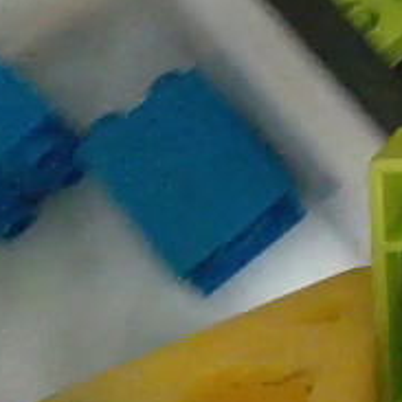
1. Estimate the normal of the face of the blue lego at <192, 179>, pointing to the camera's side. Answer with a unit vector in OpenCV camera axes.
[-0.21, -0.23, -0.95]
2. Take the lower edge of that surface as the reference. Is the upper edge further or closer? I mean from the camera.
Further
